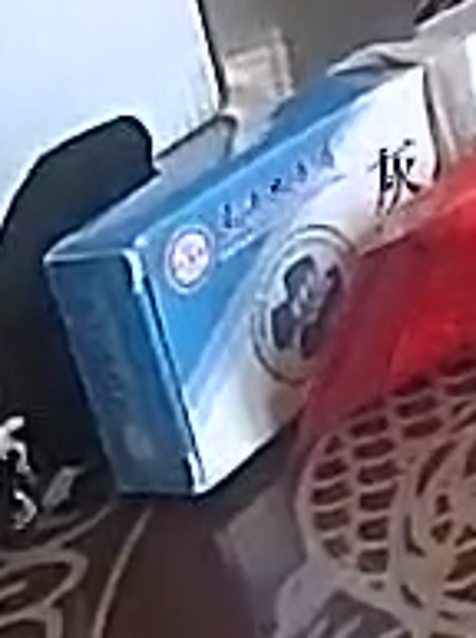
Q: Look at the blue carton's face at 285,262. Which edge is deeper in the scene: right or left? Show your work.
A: Normal (right, down, forward): (0.68, 0.00, -0.73)
Result: The right edge.
